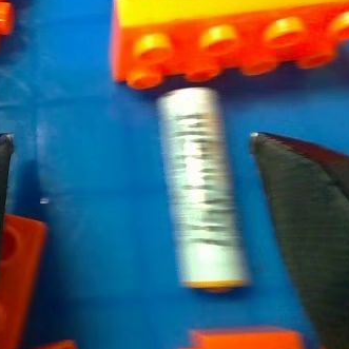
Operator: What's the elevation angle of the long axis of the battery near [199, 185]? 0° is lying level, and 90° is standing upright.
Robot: 2 deg.
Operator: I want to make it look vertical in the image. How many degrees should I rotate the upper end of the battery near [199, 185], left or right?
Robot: Turn it 9 deg right.
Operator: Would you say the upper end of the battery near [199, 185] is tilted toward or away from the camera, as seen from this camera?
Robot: Away.
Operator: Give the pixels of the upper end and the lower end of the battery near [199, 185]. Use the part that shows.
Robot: [184, 88] and [215, 289]
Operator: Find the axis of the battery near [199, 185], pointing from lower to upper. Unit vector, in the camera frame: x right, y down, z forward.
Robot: (-0.12, -0.98, 0.17)
